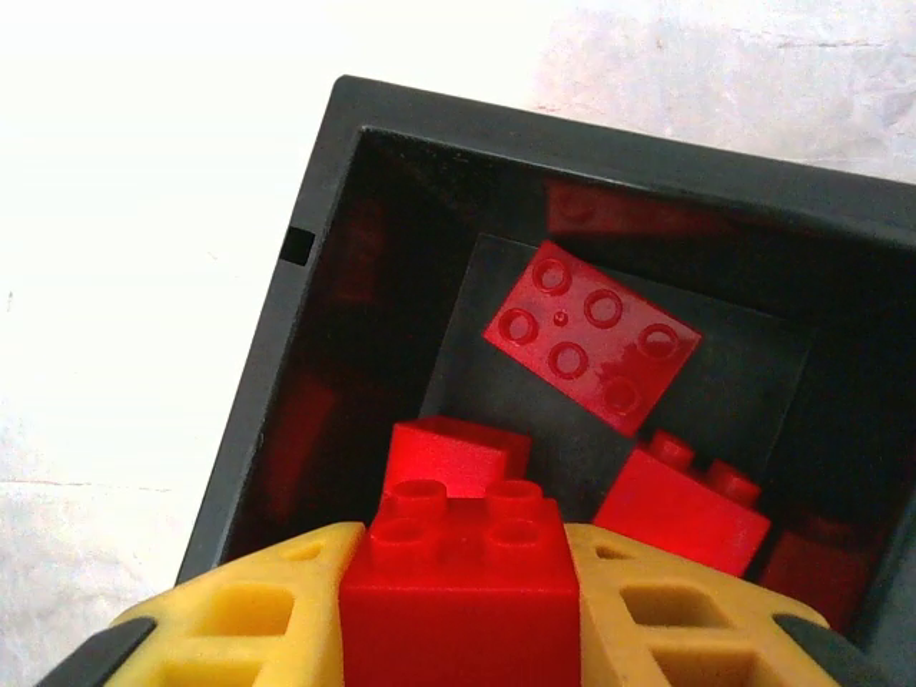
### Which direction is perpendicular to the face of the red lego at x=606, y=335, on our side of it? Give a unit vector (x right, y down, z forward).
x=-0.36, y=-0.05, z=-0.93

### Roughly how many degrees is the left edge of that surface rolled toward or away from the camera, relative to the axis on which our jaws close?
21° away from the camera

